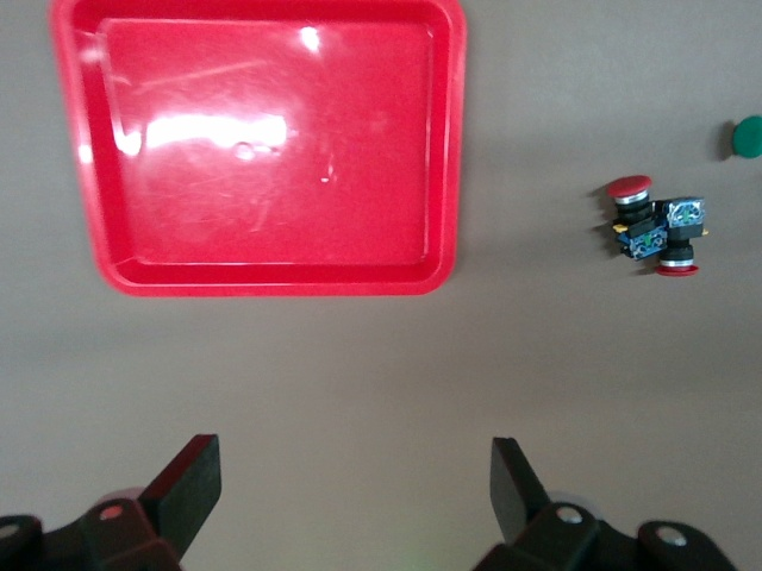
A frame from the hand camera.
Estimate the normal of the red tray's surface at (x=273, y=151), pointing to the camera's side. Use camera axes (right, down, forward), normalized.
(0.04, 0.29, -0.96)
